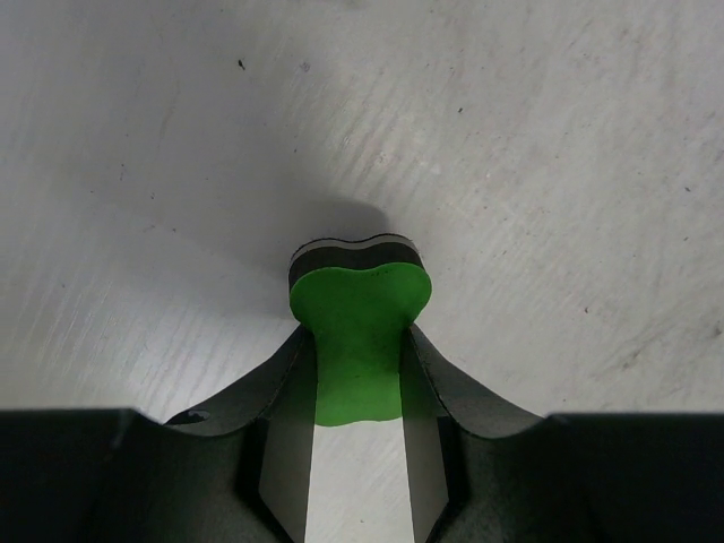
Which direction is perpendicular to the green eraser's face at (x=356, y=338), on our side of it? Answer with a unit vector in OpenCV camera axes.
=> x=0.09, y=0.57, z=-0.82
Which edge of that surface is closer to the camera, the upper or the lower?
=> upper
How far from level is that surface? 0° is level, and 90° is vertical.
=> 9 deg
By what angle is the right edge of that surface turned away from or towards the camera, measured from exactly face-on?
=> away by 7 deg
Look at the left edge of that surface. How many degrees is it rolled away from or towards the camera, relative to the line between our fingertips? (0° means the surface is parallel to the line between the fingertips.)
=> towards by 6 deg
